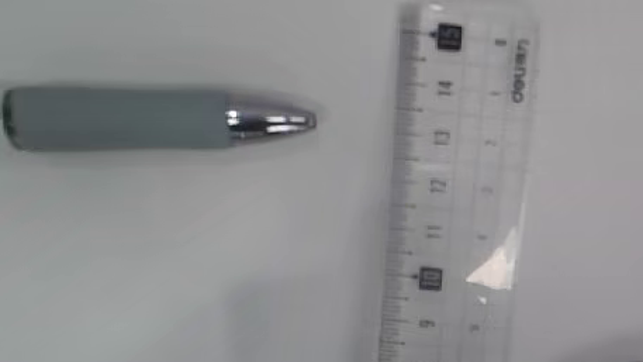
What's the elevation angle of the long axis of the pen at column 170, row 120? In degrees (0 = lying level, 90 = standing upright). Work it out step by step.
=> Ends: right column 315, row 120; left column 2, row 121
Axis, left to right (right, down, forward): [1.00, -0.04, 0.00]
Up: [-0.04, 0.07, -1.00]
Result: 2 degrees
